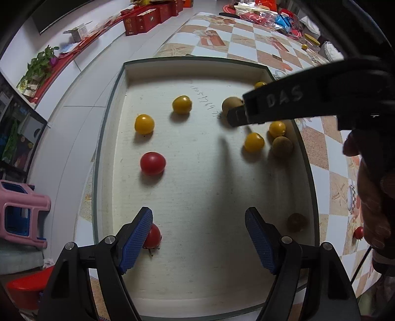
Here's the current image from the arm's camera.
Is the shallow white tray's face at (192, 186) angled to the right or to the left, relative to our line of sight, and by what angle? right by 2°
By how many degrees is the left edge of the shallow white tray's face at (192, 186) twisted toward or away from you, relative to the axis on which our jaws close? toward by 4°
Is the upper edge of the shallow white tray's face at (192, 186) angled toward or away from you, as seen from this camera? away
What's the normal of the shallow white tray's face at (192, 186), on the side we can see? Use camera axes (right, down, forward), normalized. x=0.07, y=-0.33, z=-0.94
